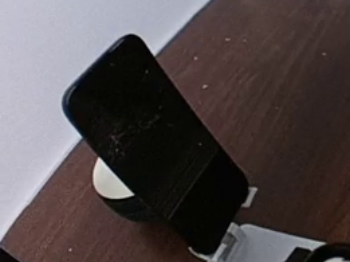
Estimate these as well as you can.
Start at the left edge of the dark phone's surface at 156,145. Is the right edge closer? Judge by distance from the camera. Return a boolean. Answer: False
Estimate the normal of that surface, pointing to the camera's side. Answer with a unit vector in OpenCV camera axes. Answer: (0.56, 0.00, -0.83)
